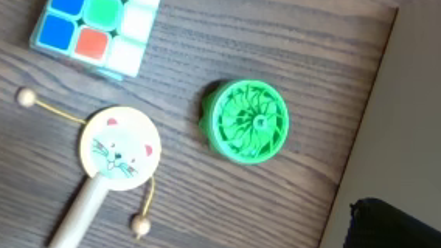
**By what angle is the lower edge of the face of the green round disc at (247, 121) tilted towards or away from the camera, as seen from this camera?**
6° away from the camera

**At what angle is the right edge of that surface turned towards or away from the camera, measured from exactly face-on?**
24° away from the camera

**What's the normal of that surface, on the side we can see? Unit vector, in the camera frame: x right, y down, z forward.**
[0.36, 0.11, -0.93]

